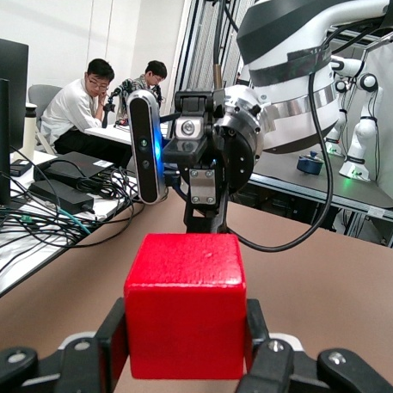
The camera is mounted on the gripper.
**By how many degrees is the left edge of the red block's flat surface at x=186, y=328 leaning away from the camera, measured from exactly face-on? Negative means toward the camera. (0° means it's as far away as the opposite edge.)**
5

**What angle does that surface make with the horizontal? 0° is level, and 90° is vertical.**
85 degrees

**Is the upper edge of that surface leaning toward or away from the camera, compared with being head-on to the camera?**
toward

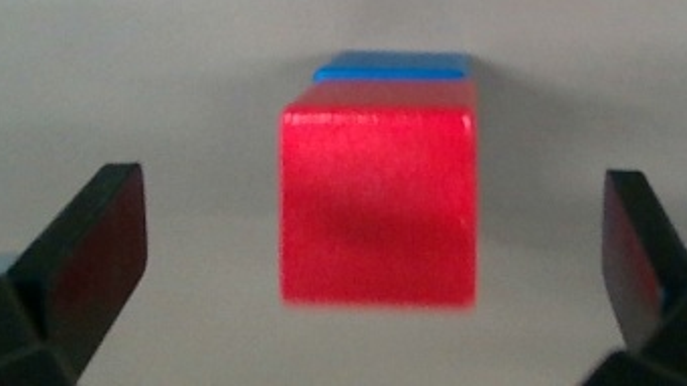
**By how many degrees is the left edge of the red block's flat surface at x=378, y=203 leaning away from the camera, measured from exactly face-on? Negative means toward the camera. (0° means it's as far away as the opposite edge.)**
7

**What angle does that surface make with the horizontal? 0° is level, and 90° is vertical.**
1 degree

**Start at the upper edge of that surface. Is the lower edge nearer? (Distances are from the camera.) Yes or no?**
no

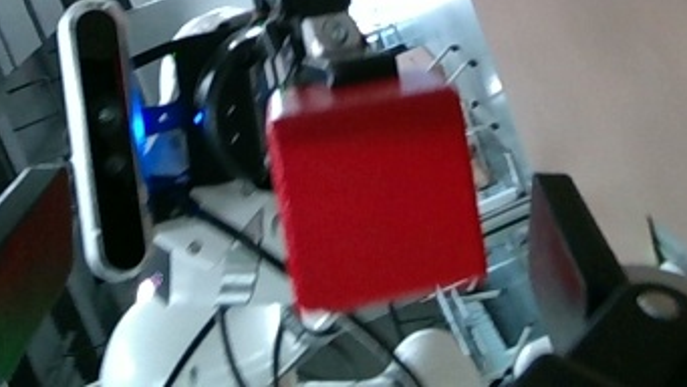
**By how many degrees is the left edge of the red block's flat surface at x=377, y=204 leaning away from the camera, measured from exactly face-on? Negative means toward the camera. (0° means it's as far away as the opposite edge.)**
-7

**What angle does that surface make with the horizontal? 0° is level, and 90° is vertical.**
89 degrees

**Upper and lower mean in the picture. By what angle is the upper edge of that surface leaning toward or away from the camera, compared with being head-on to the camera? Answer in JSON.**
{"direction": "toward", "degrees": 18}

